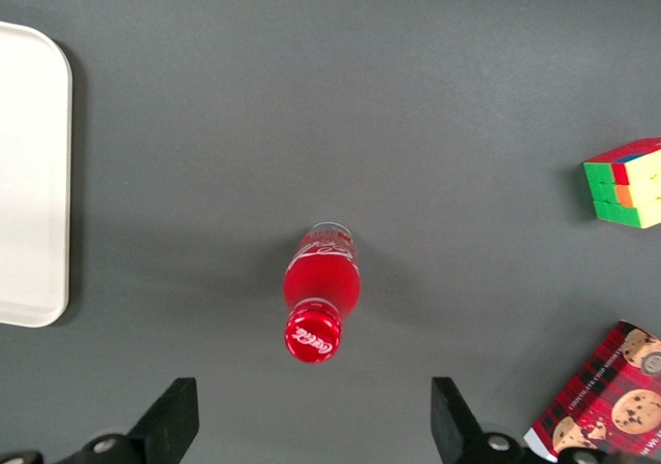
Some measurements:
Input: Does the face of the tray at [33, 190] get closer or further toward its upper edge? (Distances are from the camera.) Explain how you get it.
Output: Normal (right, down, forward): [-0.01, 0.19, -0.98]
Result: closer
